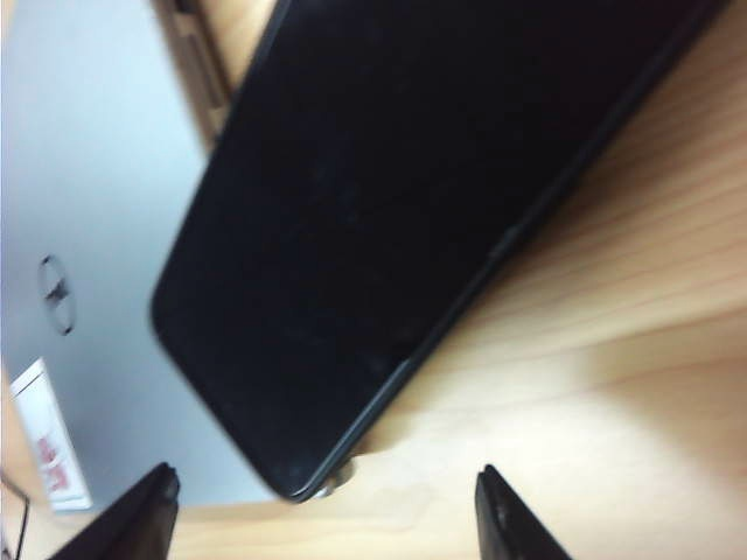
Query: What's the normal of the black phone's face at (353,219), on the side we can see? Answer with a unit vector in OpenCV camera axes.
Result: [-0.53, 0.13, -0.84]
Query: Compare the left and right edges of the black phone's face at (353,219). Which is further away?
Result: Left
